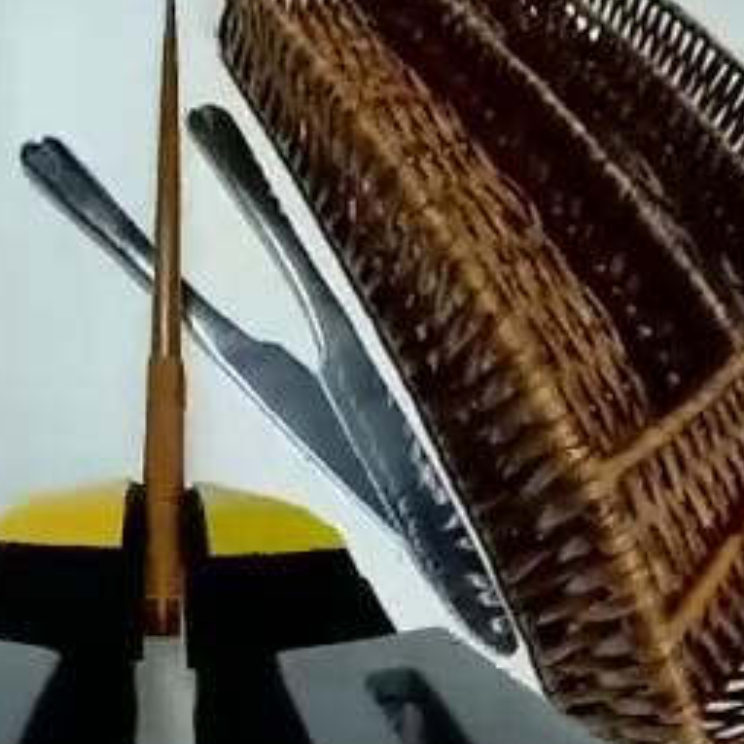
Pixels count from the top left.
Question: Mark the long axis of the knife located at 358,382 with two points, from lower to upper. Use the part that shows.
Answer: 494,661 and 201,106

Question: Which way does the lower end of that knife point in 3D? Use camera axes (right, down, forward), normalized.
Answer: (0.47, 0.83, -0.29)

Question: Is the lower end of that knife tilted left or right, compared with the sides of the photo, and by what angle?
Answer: Right by 28 deg

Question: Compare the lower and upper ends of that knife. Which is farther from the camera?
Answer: Upper

